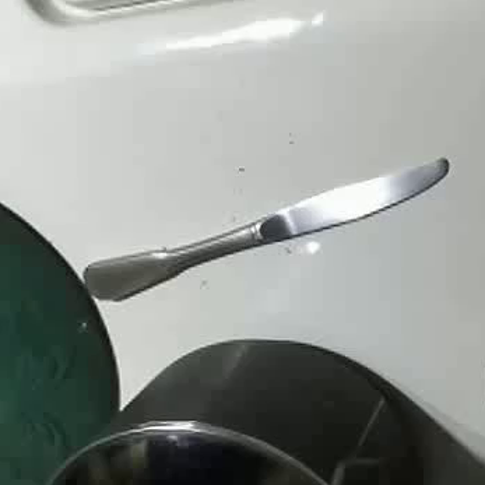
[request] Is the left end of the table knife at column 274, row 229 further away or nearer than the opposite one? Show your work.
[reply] Ends: left column 88, row 291; right column 451, row 169
Axis, right to left (right, down, forward): x=-0.85, y=0.30, z=0.44
Result: further away
